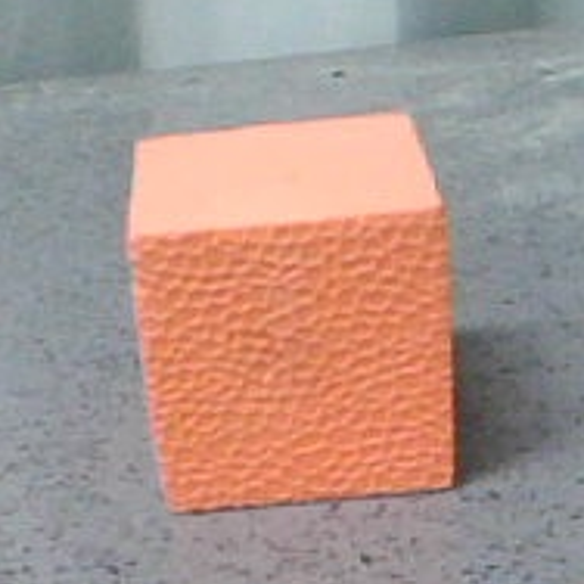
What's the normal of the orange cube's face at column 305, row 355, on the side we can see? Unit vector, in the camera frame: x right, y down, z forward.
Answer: [-0.01, 0.43, -0.90]
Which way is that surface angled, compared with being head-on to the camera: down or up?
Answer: down
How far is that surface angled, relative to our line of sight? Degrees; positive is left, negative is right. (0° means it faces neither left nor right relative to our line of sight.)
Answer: 0
